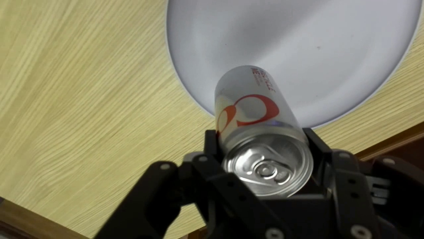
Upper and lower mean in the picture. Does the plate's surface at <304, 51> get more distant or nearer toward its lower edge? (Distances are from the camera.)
more distant

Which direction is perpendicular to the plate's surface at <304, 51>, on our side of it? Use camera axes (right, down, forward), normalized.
[-0.07, 0.59, -0.80]

